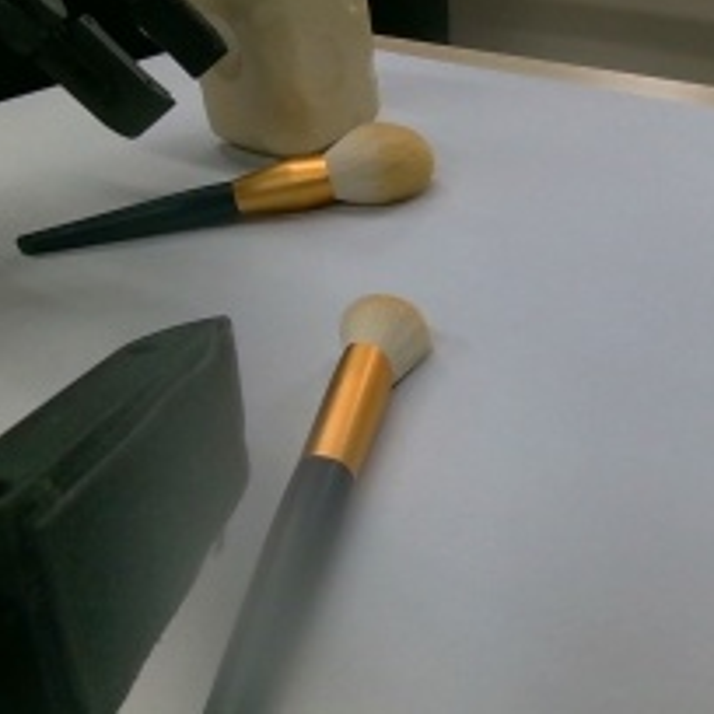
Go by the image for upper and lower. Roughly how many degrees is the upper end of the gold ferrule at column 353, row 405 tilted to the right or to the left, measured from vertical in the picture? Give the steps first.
Ends: upper column 374, row 345; lower column 332, row 468
Result: 19° right

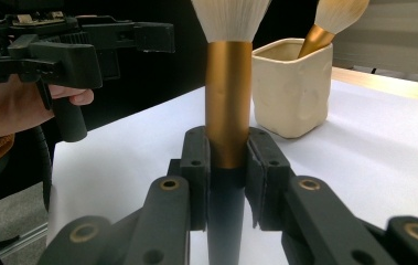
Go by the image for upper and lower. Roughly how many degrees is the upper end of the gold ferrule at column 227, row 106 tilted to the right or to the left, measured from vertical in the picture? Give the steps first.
Ends: upper column 228, row 41; lower column 225, row 168
Result: 1° right

